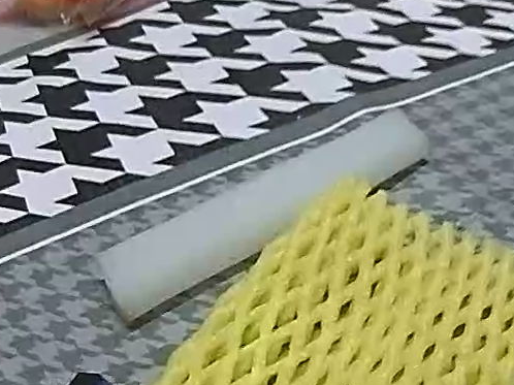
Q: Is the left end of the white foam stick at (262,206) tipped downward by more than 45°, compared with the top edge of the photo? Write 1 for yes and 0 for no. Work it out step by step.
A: Ends: left (110,294); right (416,120)
Result: 0
